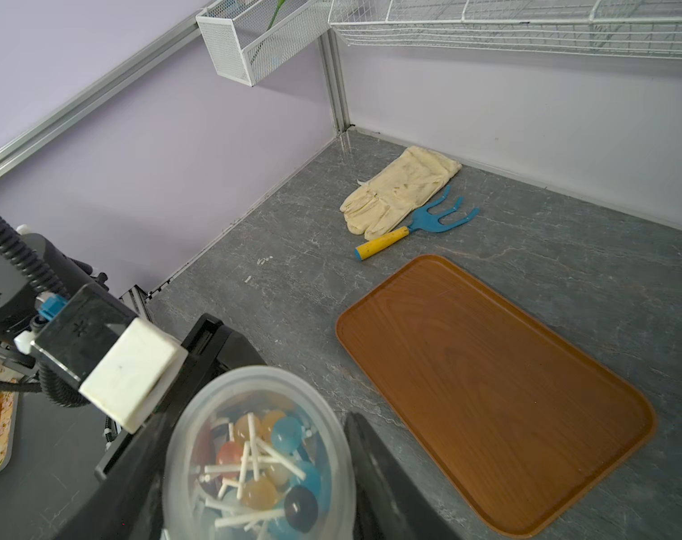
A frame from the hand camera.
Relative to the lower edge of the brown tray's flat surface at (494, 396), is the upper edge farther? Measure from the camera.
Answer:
Yes
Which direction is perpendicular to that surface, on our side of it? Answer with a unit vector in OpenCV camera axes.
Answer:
(-0.16, -0.58, -0.79)
